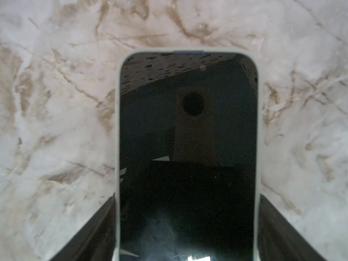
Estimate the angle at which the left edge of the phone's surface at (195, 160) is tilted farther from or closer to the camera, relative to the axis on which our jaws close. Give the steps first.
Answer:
Normal (right, down, forward): [-0.08, 0.11, -0.99]
Line between the fingertips: [1.00, 0.00, -0.06]
Result: farther from the camera by 1°
